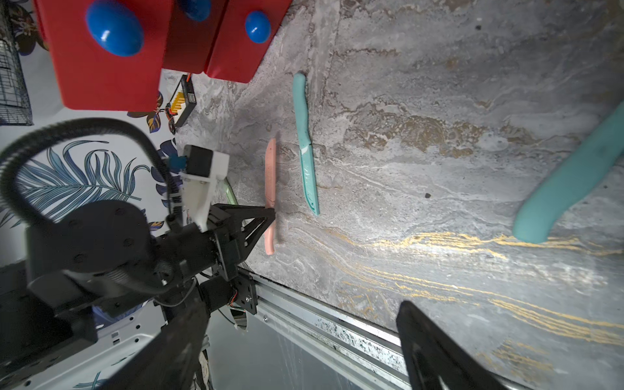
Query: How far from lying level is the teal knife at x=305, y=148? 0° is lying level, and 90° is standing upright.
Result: 1 degree.
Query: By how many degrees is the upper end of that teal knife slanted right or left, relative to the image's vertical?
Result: Left by 6 degrees.
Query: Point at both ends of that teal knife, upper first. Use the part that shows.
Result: x=296, y=72 and x=312, y=215
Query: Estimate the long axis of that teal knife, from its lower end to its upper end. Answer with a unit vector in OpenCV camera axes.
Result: [-0.12, -0.98, -0.13]
